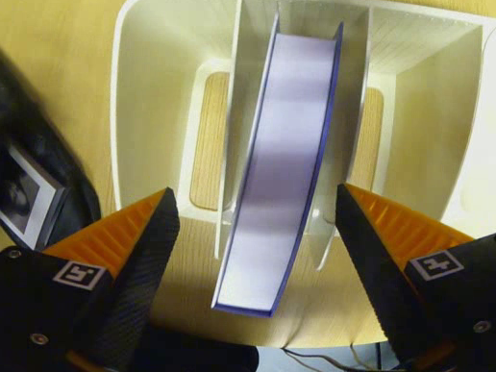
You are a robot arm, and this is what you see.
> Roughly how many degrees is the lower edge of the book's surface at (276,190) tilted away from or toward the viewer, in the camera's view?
15° away from the viewer
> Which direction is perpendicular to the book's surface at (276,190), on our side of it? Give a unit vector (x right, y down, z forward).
x=-0.11, y=0.23, z=-0.97
